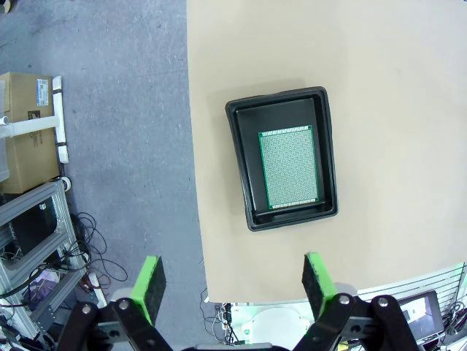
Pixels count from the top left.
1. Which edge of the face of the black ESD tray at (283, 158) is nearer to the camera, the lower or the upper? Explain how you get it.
Normal (right, down, forward): (-0.02, 0.28, -0.96)
Result: the upper edge
